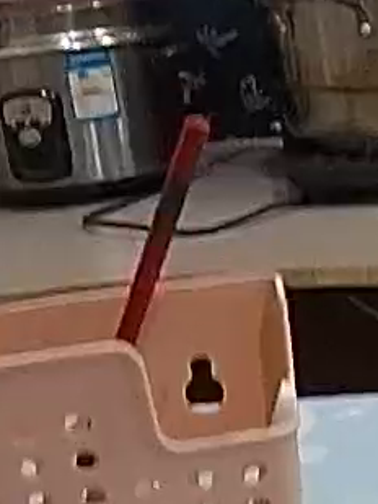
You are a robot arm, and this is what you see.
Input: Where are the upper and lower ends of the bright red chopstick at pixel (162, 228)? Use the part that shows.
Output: (199, 114) and (125, 343)
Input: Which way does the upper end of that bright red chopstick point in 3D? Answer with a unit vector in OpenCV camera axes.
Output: (0.31, -0.91, -0.29)
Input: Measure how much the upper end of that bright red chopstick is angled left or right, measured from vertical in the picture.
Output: Right by 18 degrees.
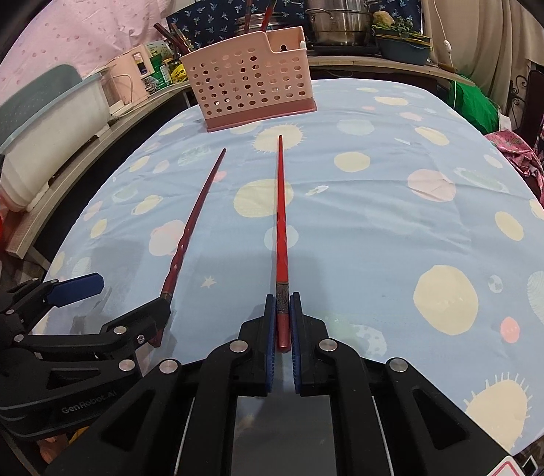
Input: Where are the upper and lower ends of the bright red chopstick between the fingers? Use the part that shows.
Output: (279, 135) and (284, 352)
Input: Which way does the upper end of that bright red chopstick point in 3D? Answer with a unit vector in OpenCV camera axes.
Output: (0.01, -0.75, 0.66)
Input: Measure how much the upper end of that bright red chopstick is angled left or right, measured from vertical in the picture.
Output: Left by 1 degree.
